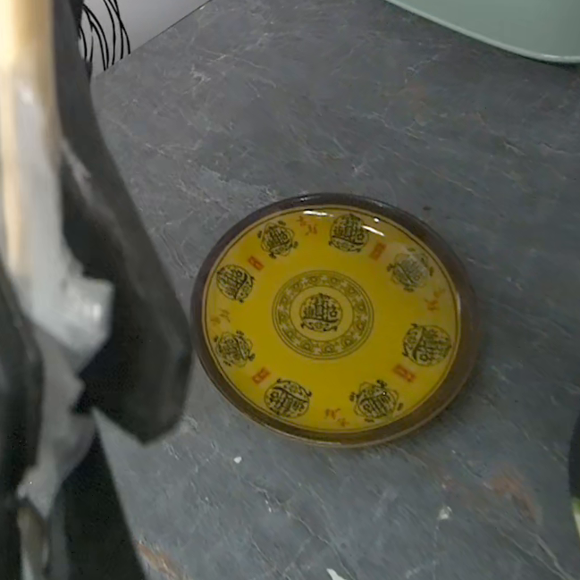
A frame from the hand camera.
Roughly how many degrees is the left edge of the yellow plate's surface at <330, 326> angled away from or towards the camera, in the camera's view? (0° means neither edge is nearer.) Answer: 13 degrees away.
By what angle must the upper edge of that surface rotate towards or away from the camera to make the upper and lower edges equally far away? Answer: Turn it 32 degrees towards the camera.
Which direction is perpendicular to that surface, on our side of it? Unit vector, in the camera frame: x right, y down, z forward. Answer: x=-0.23, y=-0.56, z=-0.80
